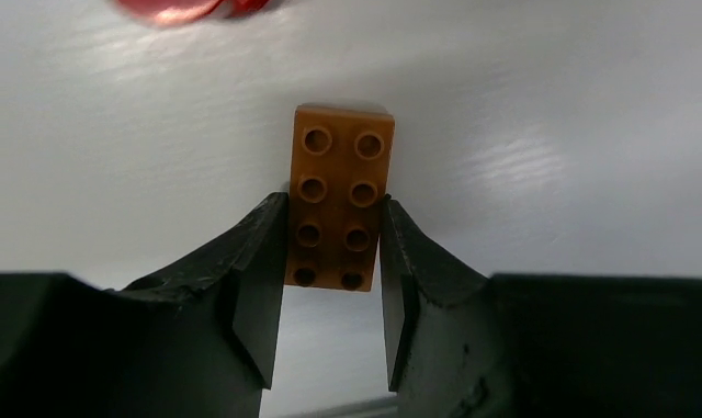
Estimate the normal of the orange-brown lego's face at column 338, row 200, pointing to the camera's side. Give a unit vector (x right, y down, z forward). (0.01, 0.36, -0.93)
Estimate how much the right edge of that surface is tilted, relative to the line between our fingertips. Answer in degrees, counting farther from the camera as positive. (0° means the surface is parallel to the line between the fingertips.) 1
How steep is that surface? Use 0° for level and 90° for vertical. 4°
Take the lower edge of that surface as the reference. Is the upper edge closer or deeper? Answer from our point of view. Closer
